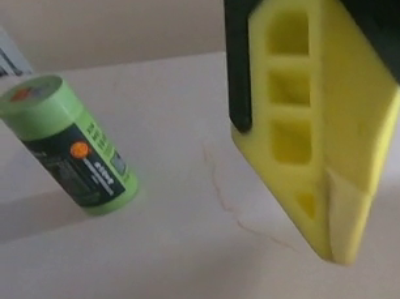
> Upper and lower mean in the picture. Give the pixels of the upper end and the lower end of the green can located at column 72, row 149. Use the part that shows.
column 19, row 84 and column 119, row 207
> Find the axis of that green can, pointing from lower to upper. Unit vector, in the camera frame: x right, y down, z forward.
(-0.40, -0.75, -0.52)
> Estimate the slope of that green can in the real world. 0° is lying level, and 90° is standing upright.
90°
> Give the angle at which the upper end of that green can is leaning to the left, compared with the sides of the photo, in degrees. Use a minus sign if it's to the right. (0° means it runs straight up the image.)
39
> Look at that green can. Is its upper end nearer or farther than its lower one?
Nearer
